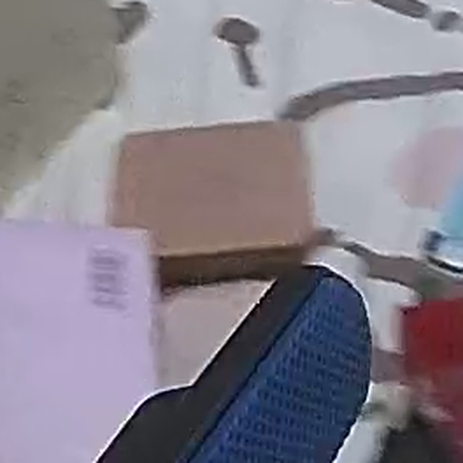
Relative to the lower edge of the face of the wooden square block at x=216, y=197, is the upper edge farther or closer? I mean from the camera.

farther

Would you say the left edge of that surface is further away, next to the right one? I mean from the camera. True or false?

true

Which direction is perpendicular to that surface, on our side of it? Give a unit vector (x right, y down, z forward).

(-0.18, -0.67, -0.72)

